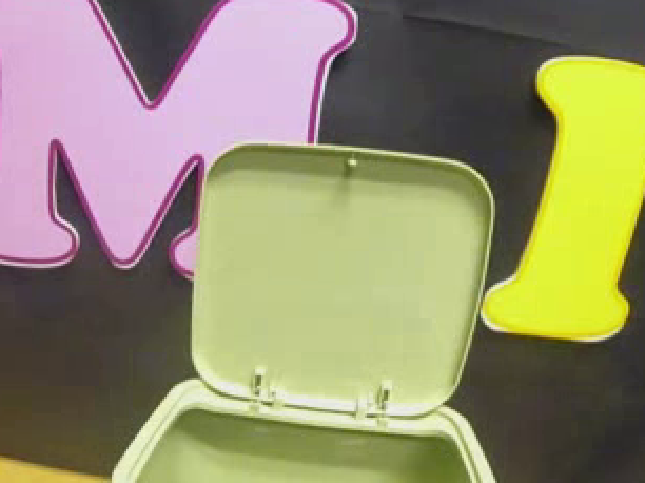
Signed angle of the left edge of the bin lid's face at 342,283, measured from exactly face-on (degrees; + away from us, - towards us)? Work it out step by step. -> Normal (right, down, forward): x=-0.06, y=0.22, z=-0.97
Result: 2
